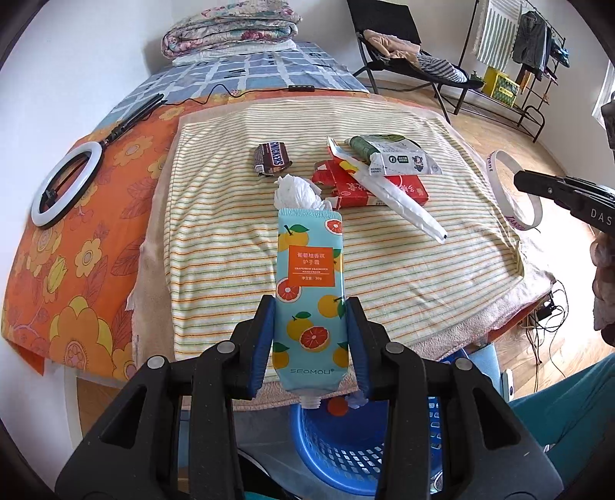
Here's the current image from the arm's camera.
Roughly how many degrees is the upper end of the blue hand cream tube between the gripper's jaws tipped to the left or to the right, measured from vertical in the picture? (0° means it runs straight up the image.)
0°
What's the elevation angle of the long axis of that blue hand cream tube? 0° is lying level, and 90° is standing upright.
7°
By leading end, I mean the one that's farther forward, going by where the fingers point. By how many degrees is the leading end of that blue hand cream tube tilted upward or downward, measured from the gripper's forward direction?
Upward by 49°
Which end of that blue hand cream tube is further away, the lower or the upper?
The upper end
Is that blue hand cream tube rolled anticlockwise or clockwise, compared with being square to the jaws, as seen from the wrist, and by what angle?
0°
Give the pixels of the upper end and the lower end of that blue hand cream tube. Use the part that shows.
<309, 207> and <311, 408>
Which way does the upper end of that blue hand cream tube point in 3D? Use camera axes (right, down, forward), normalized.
(0.00, -0.91, 0.41)
